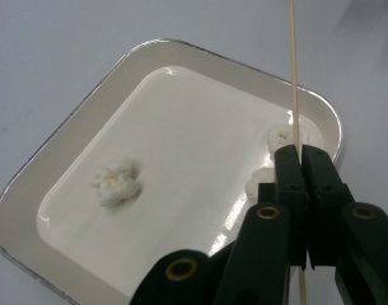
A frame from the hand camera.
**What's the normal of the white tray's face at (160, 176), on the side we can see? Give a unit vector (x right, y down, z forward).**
[-0.28, -0.40, -0.88]

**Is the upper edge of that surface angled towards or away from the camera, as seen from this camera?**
away

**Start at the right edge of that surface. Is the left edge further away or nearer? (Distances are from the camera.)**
further away

